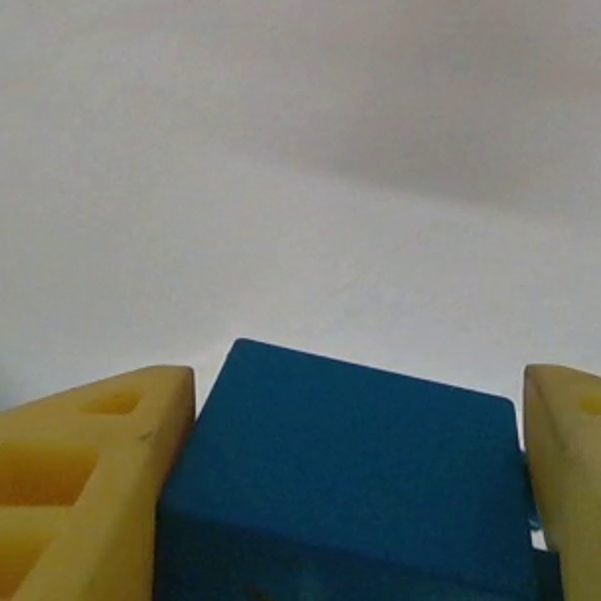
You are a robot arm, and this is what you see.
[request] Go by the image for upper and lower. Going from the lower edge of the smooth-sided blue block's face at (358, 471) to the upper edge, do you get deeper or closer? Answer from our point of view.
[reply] deeper
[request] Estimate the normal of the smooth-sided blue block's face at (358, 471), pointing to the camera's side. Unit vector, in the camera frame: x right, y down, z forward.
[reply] (0.14, -0.80, -0.59)
